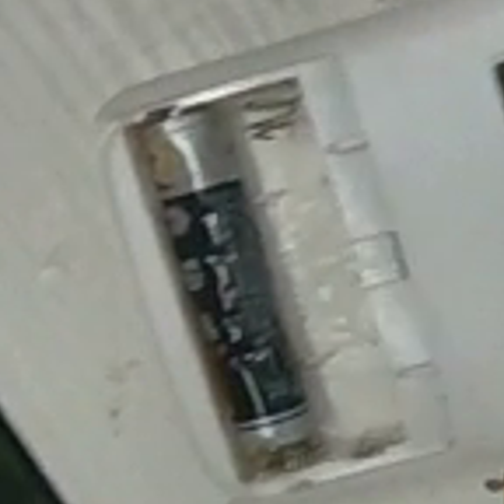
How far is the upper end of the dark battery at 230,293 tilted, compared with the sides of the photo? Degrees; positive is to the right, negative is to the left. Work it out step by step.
Ends: upper 176,110; lower 282,468
Result: -16

